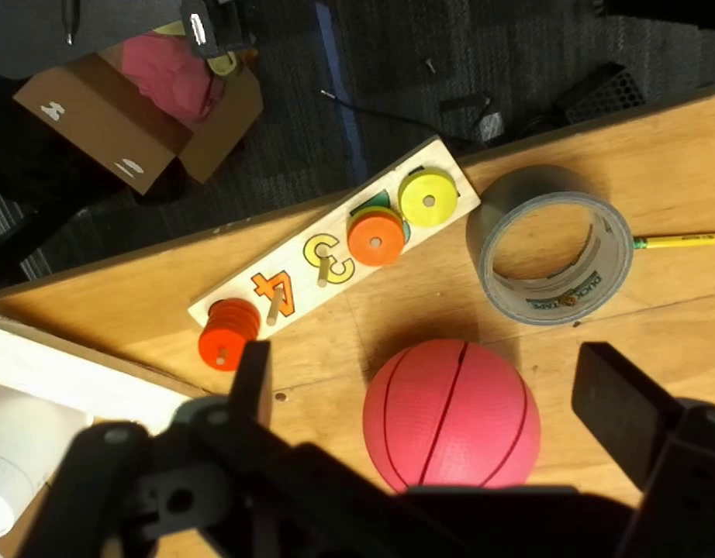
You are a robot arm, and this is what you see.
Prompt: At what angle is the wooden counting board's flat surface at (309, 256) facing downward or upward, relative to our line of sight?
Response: 27° down.

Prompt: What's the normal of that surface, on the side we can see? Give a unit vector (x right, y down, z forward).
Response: x=0.01, y=0.49, z=-0.87

